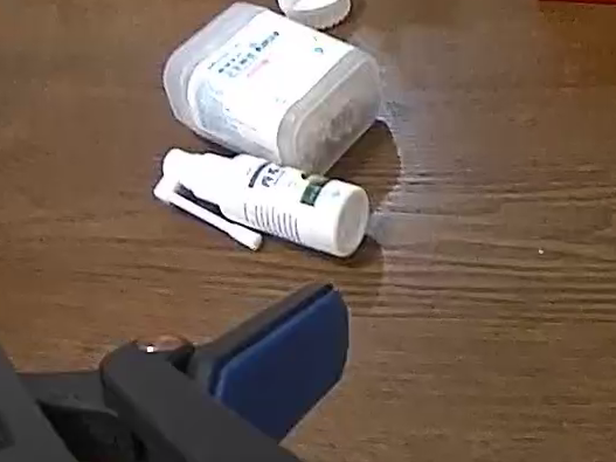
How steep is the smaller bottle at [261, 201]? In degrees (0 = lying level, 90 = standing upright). 6°
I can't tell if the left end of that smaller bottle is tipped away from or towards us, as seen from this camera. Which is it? Away
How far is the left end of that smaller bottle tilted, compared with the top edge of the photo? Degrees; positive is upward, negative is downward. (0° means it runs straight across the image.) 14
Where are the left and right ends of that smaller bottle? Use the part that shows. [157, 174] and [366, 226]
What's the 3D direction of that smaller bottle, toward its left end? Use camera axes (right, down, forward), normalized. [-0.81, -0.19, 0.56]
